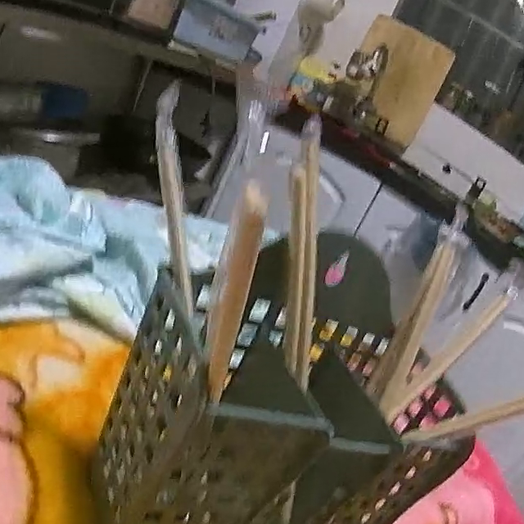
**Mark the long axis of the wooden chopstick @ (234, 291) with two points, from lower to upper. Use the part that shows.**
(208, 400) and (257, 183)

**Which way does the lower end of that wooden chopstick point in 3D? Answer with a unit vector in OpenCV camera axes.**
x=-0.21, y=0.76, z=0.61

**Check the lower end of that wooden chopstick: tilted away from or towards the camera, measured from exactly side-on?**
Away.

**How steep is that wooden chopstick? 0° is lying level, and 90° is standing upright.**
67°.

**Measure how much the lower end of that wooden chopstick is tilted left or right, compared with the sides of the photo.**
Left by 13°.

